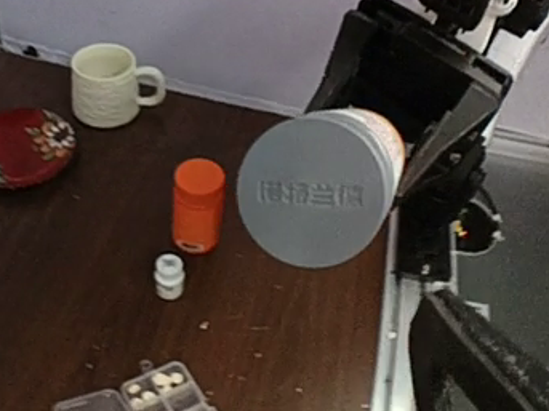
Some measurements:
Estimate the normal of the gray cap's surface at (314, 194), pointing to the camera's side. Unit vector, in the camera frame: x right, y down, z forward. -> (-0.32, 0.24, -0.92)
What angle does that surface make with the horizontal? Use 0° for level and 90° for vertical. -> 60°.
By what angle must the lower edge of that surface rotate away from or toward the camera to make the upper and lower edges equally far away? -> Turn it toward the camera by 13°.
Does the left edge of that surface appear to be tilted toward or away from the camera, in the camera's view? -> Away from the camera.
